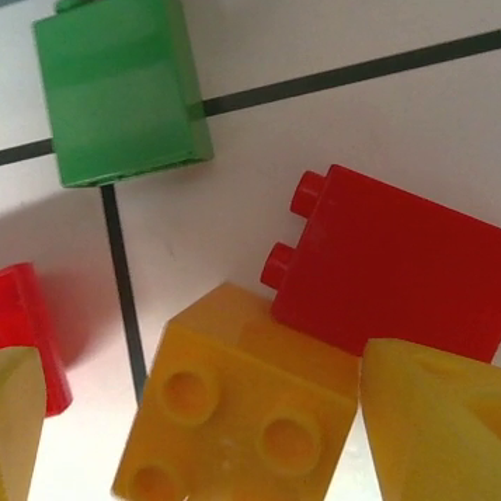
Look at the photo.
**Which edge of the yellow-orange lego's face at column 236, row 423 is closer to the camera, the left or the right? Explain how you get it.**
Normal (right, down, forward): [-0.14, 0.14, -0.98]
Result: Right.

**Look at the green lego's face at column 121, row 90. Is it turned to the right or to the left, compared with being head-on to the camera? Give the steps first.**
Normal (right, down, forward): [-0.18, 0.13, -0.97]
Result: Left.

